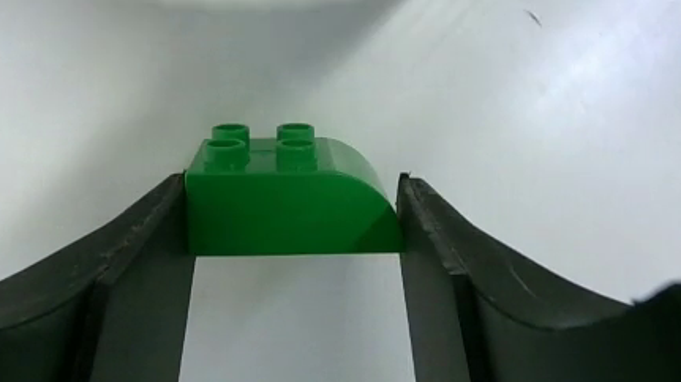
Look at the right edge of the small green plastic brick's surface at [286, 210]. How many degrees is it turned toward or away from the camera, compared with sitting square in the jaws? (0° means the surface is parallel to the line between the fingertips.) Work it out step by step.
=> Normal (right, down, forward): x=0.01, y=0.31, z=-0.95
Line between the fingertips: x=1.00, y=-0.01, z=0.02
Result: toward the camera by 1°
